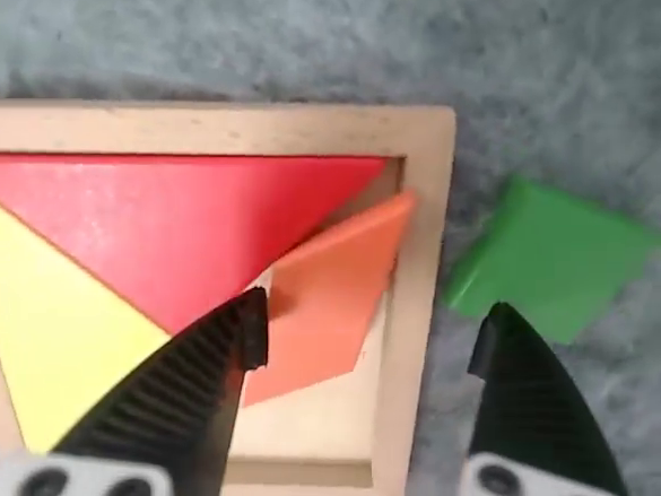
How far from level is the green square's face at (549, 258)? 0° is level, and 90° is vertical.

3 deg

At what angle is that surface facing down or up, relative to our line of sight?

31 deg down

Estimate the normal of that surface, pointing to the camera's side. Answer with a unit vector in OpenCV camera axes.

x=-0.02, y=0.47, z=-0.88

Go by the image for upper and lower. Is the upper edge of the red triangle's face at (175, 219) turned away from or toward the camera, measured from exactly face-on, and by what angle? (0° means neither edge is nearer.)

23 deg toward the camera

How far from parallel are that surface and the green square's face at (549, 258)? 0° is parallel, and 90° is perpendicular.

3 deg

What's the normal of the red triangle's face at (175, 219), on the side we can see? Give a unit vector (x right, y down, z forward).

x=0.02, y=0.43, z=-0.90

